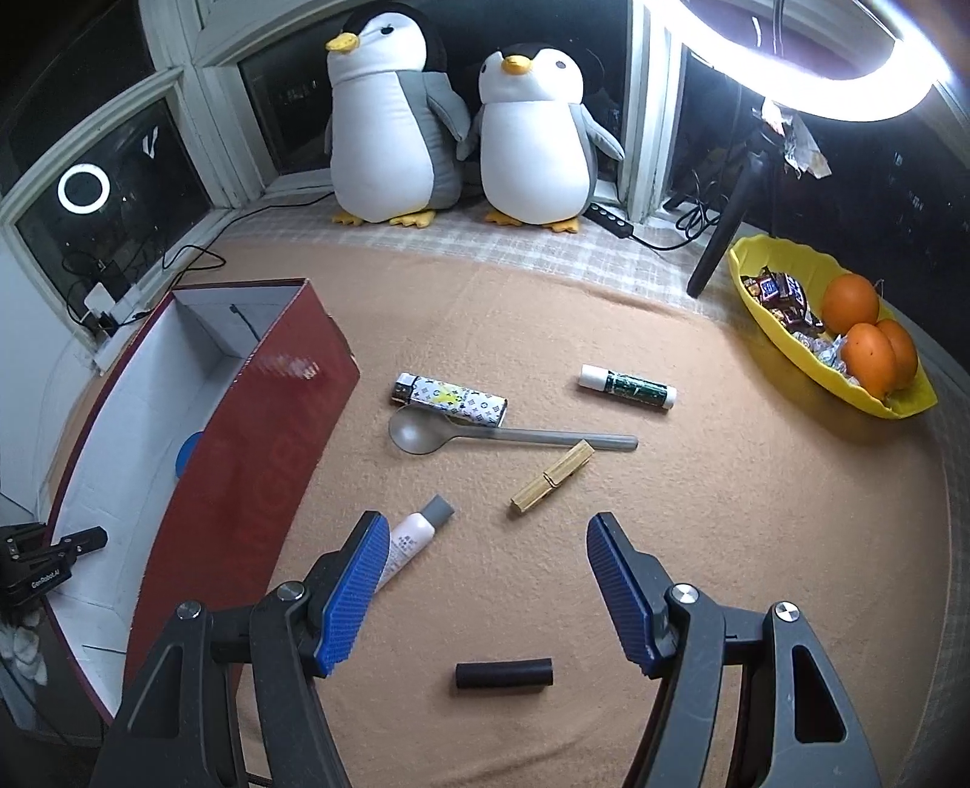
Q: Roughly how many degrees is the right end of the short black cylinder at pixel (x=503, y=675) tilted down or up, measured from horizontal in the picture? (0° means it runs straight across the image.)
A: 3° up
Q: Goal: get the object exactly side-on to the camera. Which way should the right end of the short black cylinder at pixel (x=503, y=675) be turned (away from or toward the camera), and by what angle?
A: turn it 3° away from the camera
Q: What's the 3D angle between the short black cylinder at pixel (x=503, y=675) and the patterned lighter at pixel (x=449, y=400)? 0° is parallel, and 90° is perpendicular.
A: 24°
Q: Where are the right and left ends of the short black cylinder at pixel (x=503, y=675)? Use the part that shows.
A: (x=553, y=671) and (x=453, y=677)
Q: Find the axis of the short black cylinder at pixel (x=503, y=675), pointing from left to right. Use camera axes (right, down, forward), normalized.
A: x=0.99, y=-0.10, z=-0.05
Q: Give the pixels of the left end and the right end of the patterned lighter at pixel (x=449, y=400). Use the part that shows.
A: (x=394, y=384) and (x=504, y=415)
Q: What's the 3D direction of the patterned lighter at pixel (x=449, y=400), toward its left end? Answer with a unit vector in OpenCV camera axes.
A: x=-0.93, y=-0.25, z=0.26
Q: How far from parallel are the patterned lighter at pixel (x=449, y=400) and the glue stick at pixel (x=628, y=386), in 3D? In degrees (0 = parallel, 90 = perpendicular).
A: 2°
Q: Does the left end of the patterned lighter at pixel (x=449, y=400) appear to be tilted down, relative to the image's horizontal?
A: no
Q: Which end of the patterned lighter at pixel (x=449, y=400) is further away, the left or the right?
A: the left end
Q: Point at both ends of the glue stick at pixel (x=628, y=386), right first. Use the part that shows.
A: (x=675, y=399) and (x=580, y=374)
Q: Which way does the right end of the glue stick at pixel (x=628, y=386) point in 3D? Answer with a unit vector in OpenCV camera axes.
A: x=0.94, y=0.23, z=-0.25
